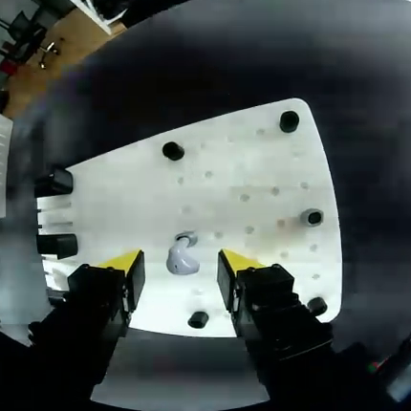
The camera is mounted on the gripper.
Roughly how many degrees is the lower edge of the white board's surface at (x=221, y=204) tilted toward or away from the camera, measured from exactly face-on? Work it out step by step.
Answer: Normal (right, down, forward): (-0.26, -0.02, -0.96)
Result: Toward the camera by 1 degree.
